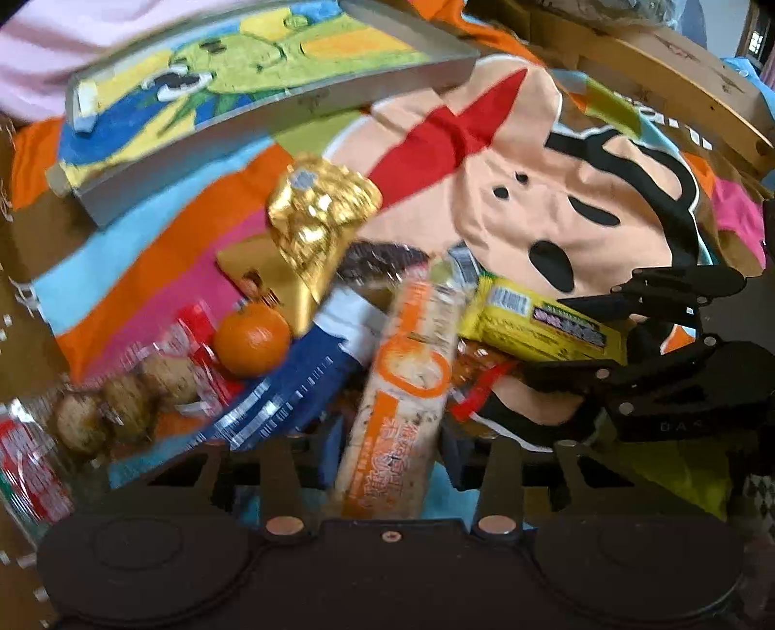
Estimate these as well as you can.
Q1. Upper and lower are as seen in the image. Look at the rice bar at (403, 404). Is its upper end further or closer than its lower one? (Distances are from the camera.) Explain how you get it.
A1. Ends: upper (432, 282); lower (372, 525)
Axis, lower to upper (right, down, forward): [0.24, -0.80, 0.55]
Result: further

